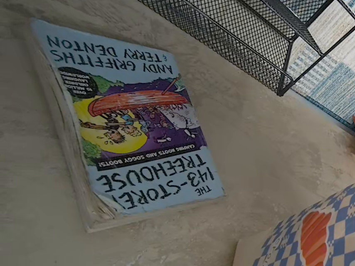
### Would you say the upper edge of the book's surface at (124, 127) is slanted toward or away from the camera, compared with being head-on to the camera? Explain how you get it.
Normal (right, down, forward): (0.44, -0.47, -0.76)
Result: Away.

